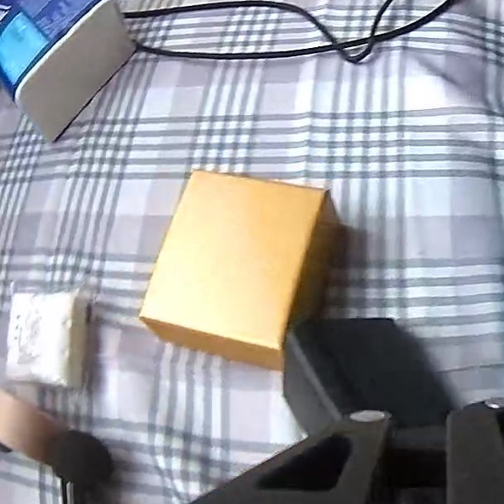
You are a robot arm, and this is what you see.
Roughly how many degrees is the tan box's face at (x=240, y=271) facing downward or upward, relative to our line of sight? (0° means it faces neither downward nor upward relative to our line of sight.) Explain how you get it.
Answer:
Normal (right, down, forward): [-0.35, -0.44, -0.83]
Result: 26° upward
